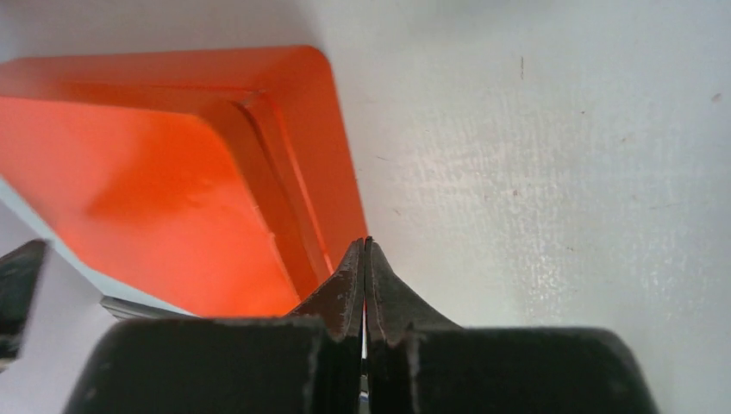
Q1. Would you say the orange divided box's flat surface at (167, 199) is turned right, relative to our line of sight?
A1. No

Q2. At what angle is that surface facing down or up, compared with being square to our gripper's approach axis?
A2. 8° up

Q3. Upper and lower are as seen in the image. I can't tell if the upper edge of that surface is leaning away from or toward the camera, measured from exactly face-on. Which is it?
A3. Toward

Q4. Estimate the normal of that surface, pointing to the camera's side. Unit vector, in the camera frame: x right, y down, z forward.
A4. (-0.45, 0.61, -0.66)

